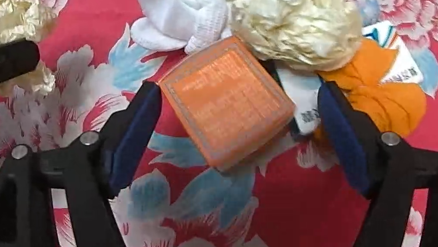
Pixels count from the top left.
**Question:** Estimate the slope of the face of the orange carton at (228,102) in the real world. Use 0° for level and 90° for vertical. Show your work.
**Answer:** Normal (right, down, forward): [-0.09, -0.25, -0.96]
Up: [-0.10, -0.26, -0.96]
Result: 1°

